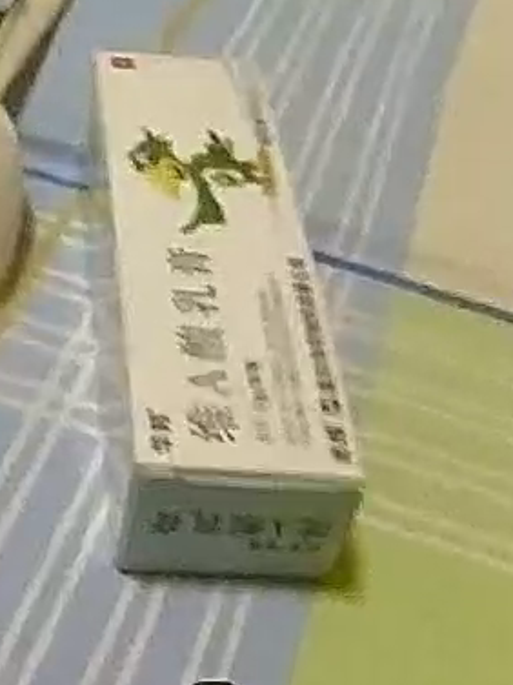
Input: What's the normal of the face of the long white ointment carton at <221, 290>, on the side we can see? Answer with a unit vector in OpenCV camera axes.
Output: [0.20, -0.73, -0.65]
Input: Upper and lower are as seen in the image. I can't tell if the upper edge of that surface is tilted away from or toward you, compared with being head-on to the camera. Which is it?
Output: Away
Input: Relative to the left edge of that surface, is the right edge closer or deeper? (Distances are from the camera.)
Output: Deeper
